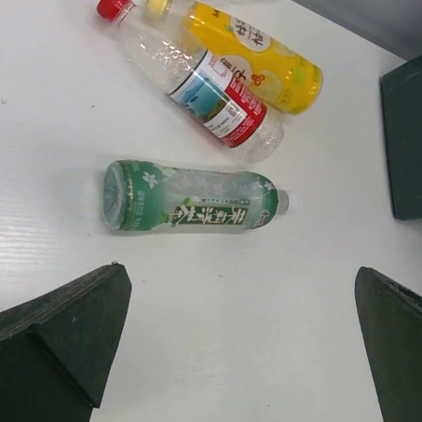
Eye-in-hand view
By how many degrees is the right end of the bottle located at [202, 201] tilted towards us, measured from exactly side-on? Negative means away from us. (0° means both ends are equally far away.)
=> -33
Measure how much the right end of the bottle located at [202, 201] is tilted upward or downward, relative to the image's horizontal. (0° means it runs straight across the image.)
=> Downward by 2 degrees
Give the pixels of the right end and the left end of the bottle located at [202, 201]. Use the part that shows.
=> [296, 205] and [103, 198]
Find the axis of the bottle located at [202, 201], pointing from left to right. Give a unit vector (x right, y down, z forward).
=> x=0.84, y=0.02, z=0.54
